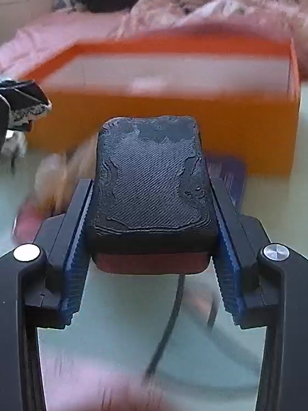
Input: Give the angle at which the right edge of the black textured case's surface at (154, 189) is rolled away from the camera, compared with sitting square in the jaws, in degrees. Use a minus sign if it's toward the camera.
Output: -5
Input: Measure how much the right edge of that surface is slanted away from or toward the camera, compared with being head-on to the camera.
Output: 5° toward
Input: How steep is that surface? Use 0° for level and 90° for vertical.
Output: 12°
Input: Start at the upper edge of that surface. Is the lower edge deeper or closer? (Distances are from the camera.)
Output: closer
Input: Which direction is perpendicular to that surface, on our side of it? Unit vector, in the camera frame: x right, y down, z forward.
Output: x=-0.07, y=-0.58, z=-0.81
